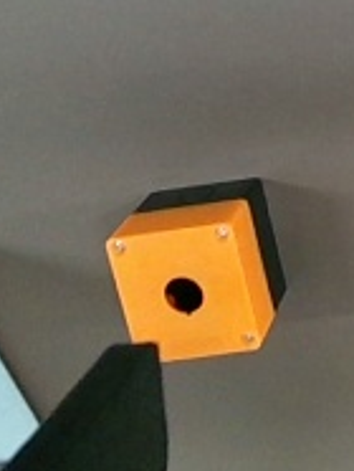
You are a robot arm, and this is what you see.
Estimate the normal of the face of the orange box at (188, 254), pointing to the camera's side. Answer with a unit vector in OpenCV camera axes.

(-0.31, 0.44, -0.84)

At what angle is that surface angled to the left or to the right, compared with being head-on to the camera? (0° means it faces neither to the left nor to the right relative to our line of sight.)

Left by 20°.

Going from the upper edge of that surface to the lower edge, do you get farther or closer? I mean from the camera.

Farther.

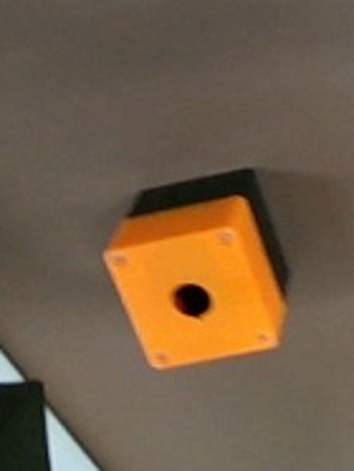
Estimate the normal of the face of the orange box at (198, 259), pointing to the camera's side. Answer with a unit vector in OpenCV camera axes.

(-0.23, 0.54, -0.81)

